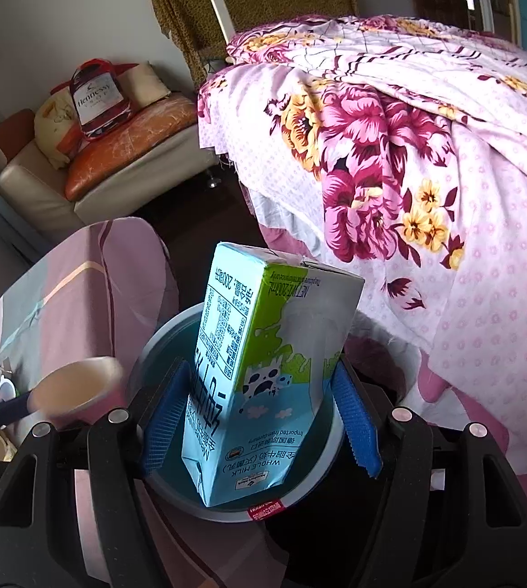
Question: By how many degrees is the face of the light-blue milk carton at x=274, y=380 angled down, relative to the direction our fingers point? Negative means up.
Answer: 2

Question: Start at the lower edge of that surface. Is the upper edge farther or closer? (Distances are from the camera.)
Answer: Closer.

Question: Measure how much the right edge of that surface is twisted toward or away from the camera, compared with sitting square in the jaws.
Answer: Away from the camera by 23 degrees.

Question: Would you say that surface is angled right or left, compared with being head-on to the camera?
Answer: Right.

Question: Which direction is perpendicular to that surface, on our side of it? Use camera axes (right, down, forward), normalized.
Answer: (0.40, 0.27, -0.88)

